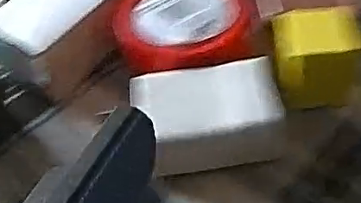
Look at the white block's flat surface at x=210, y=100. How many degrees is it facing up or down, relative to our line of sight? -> 41 degrees up
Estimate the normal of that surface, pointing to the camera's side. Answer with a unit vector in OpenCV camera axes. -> x=-0.15, y=-0.65, z=-0.75
